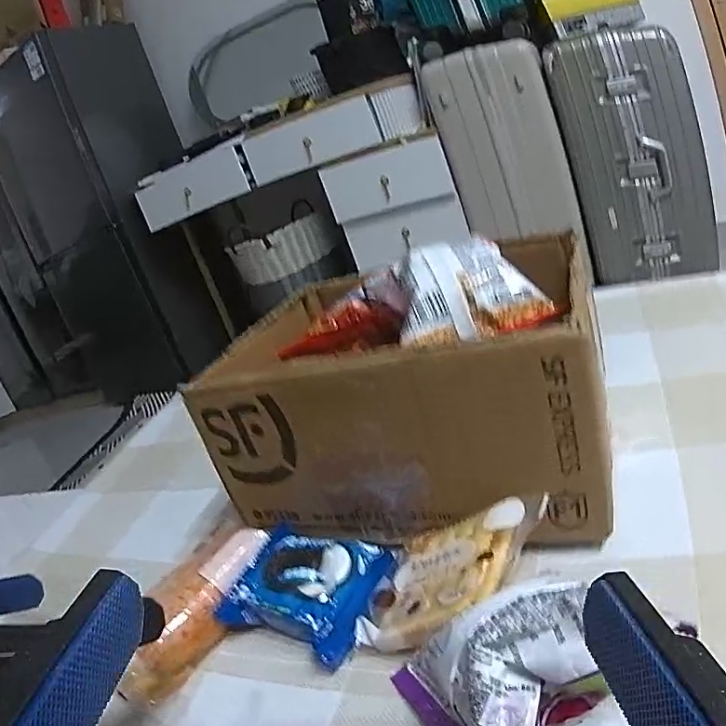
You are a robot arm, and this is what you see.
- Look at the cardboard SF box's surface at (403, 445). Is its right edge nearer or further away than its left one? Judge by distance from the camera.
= Nearer.
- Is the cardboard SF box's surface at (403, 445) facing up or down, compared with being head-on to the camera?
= Down.
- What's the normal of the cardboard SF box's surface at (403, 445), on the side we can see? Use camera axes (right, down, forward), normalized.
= [-0.36, 0.44, -0.82]
